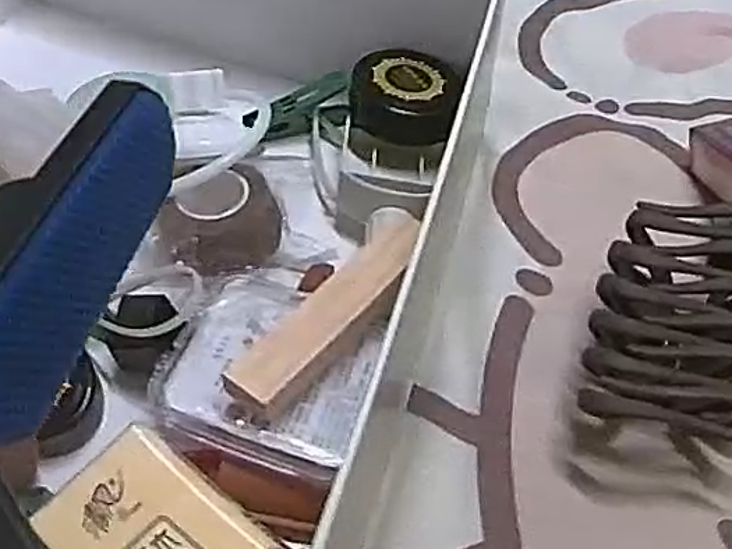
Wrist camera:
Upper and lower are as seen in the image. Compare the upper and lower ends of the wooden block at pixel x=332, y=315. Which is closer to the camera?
lower

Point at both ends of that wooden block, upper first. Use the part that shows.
x=422, y=222 and x=240, y=405

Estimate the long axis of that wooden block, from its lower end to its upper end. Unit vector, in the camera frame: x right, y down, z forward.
[0.59, -0.63, 0.50]

